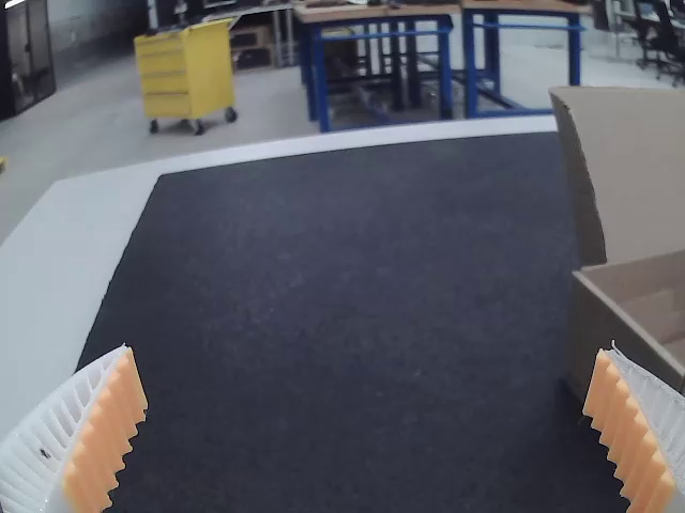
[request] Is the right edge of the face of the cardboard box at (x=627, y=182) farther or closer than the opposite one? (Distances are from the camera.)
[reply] Farther
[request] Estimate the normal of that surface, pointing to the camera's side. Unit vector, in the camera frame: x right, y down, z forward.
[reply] x=0.16, y=0.04, z=-0.99
